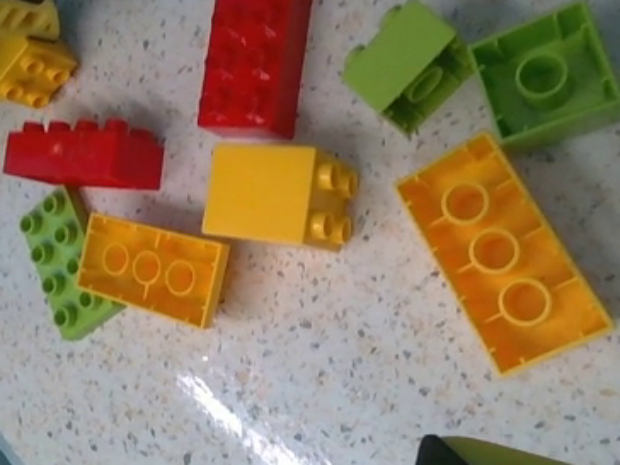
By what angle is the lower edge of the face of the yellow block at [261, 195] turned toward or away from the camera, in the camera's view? 11° toward the camera
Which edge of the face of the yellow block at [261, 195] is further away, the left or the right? the left edge
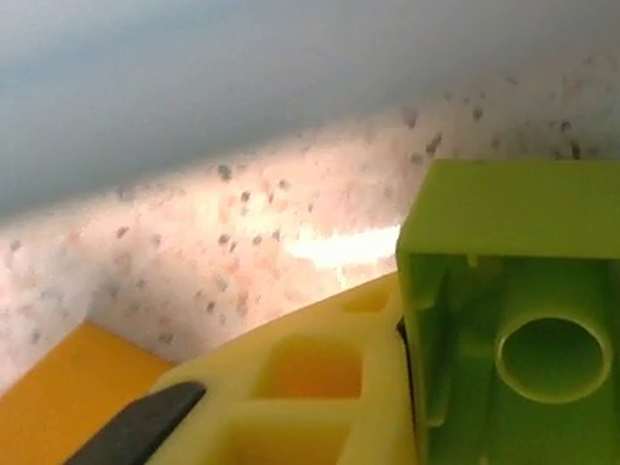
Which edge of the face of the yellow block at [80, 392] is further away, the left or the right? the right edge
